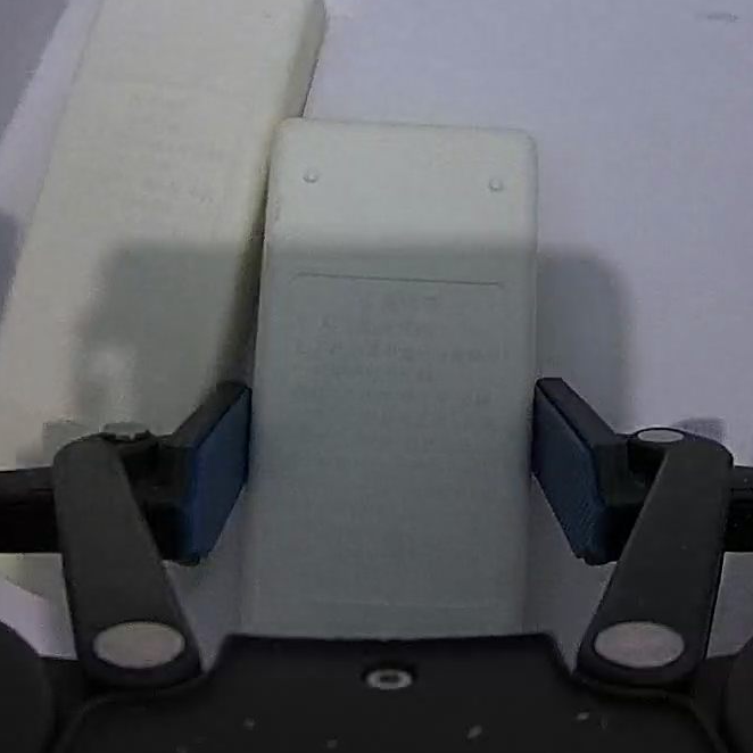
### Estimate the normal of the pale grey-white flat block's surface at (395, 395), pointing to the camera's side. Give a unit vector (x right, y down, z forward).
x=-0.05, y=-0.11, z=-0.99

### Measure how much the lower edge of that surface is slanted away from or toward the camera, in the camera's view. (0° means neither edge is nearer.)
Toward the camera by 5 degrees.

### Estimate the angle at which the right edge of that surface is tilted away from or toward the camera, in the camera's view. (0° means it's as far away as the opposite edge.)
Toward the camera by 2 degrees.

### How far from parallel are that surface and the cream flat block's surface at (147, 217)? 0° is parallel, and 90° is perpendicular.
3 degrees.

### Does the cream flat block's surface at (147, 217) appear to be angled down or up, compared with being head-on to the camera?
Up.

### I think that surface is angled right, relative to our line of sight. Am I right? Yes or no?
No.

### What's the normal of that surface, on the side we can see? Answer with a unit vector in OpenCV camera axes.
x=-0.09, y=-0.09, z=-0.99

